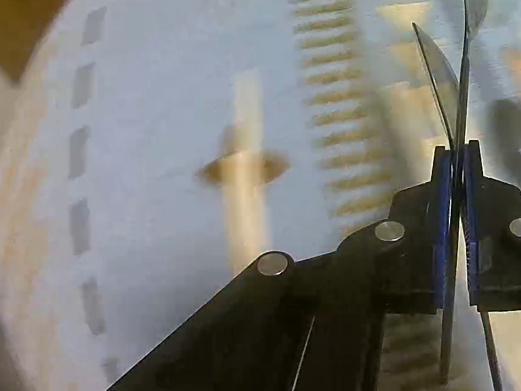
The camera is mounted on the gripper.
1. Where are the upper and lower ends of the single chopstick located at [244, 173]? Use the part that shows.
[251, 71] and [248, 275]
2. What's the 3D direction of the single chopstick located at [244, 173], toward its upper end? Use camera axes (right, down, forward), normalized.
(0.02, -0.98, 0.20)
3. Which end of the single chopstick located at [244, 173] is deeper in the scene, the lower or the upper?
upper
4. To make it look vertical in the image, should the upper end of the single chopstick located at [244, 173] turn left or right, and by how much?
turn it 1 deg left
